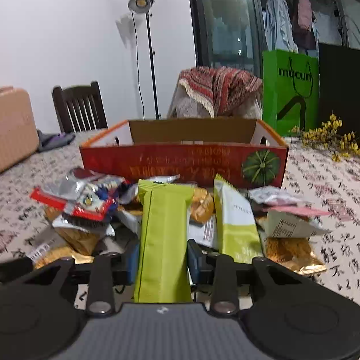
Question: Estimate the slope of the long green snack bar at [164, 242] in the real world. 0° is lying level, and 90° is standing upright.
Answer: 17°

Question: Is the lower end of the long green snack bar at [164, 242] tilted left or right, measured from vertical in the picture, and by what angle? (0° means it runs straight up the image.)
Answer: 4° left

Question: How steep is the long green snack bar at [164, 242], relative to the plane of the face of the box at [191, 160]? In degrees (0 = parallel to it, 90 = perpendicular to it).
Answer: 75°

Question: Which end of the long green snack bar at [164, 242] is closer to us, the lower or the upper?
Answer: the lower end

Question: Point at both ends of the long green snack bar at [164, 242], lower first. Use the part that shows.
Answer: [160, 303] and [167, 181]

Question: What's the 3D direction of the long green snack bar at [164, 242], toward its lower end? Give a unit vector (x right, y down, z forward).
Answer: (0.00, 0.68, -0.73)

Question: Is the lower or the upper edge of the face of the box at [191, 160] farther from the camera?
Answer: the lower edge

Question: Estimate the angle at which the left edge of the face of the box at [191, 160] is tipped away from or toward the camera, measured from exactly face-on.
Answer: 6° away from the camera

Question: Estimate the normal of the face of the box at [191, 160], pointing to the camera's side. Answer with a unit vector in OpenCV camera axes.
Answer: (-0.14, 0.49, -0.86)

